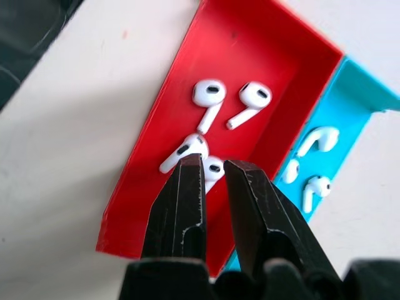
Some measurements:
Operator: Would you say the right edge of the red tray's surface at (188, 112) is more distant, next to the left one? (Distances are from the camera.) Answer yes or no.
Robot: Yes.
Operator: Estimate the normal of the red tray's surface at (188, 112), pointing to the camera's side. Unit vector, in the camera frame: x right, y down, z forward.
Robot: x=0.24, y=0.26, z=-0.94
